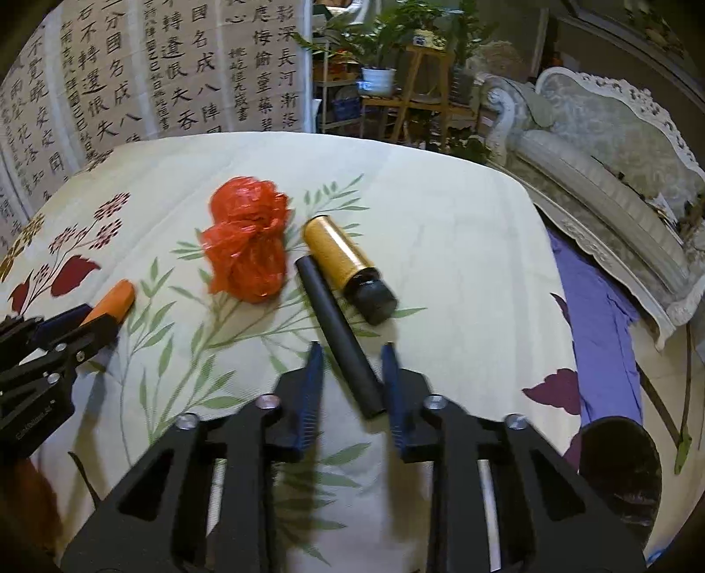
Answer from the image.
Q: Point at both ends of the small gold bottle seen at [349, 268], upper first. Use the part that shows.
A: [310, 219] and [388, 317]
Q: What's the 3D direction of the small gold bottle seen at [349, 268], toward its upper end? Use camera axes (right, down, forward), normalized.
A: [-0.56, -0.72, 0.42]
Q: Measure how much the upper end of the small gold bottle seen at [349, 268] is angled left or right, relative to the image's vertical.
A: left by 39°
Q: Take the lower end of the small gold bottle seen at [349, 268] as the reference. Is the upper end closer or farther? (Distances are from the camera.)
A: farther
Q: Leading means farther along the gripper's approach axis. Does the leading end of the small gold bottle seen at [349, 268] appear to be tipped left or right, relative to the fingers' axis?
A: left
